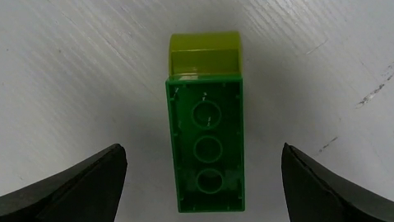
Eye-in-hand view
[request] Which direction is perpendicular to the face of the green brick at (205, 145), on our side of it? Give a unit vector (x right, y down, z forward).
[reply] (-0.07, 0.33, -0.94)
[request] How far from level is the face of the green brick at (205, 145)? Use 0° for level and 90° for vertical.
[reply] 0 degrees
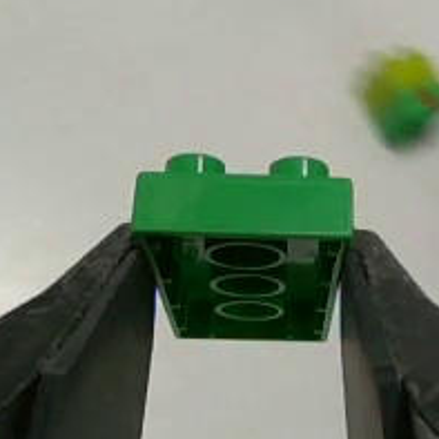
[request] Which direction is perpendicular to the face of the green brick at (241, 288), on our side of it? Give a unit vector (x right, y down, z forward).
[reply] (-0.06, 0.89, -0.45)
